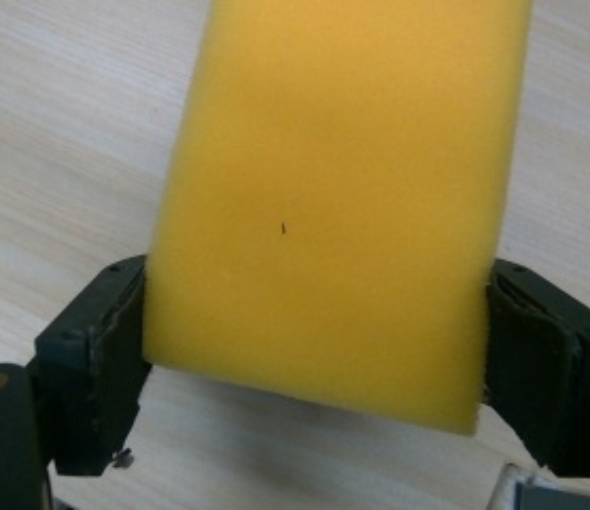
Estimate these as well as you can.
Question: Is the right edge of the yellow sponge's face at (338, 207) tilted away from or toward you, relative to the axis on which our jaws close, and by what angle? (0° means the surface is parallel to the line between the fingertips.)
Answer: Toward by 3°

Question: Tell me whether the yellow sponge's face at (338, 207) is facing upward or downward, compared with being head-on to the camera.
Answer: Up

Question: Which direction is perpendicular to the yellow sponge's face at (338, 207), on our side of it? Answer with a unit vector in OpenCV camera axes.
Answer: (0.01, -0.10, -0.99)

